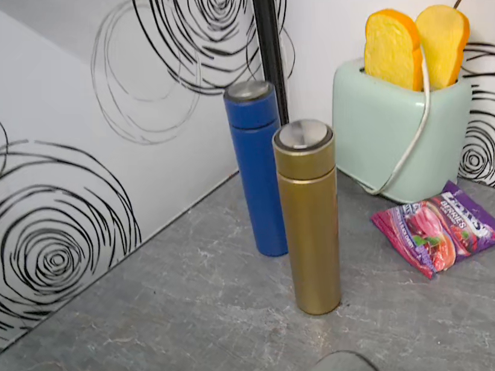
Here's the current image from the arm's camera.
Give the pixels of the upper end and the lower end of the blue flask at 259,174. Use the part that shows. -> 244,81 and 273,256
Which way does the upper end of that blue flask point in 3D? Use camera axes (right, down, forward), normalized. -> x=-0.16, y=-0.84, z=-0.52
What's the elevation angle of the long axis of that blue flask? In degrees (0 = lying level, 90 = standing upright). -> 89 degrees
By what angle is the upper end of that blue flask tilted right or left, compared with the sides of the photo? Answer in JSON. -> {"direction": "left", "degrees": 9}
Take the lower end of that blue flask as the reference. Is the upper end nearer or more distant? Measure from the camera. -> nearer
